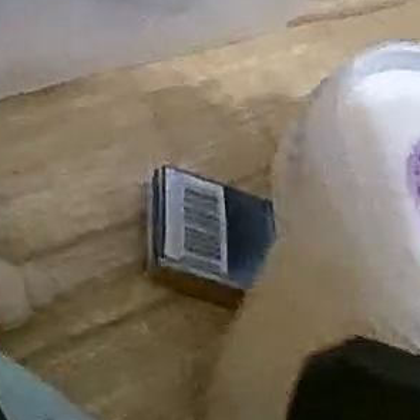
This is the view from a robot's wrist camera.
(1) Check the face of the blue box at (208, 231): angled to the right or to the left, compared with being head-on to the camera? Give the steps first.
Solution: Normal (right, down, forward): x=0.47, y=-0.58, z=-0.66
Result: Right.
